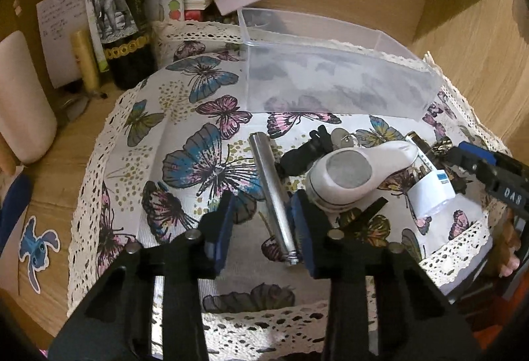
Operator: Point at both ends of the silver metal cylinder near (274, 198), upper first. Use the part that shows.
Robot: (257, 132) and (292, 264)
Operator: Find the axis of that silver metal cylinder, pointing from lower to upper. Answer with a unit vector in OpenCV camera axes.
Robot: x=-0.21, y=-0.85, z=0.48
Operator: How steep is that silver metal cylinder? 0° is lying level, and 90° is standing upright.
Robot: 1°.
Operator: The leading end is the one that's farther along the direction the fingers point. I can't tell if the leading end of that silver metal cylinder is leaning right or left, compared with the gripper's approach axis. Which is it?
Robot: Left.
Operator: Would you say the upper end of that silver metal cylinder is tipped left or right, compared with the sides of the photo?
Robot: Left.
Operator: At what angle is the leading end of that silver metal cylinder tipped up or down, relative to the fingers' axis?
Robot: Up by 35°.
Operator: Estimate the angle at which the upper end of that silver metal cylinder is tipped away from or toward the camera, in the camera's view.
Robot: Away by 26°.
